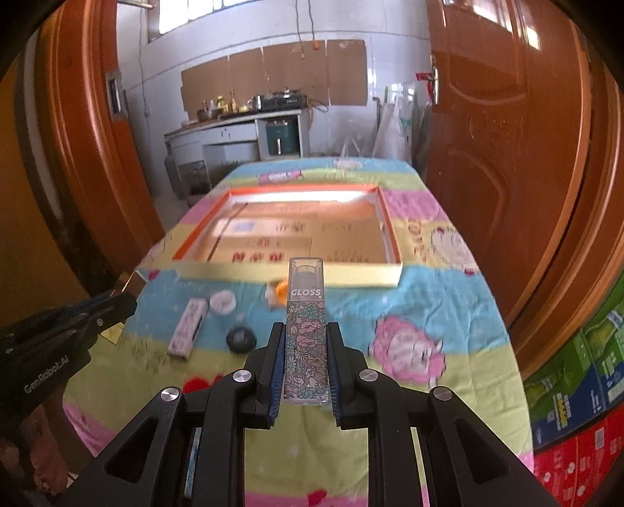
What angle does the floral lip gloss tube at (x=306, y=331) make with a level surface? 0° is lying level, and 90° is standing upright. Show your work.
Ends: upper (x=307, y=257); lower (x=305, y=405)
Axis, lower to upper (right, down, forward): x=0.00, y=-0.67, z=0.75
Up: x=-0.06, y=-0.78, z=-0.62
Result: 3 degrees
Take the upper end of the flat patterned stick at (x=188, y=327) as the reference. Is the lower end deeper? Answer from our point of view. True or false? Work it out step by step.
Ends: lower (x=176, y=358); upper (x=200, y=296)
Axis, upper to lower (right, down, forward): x=-0.04, y=0.63, z=-0.78
Result: False
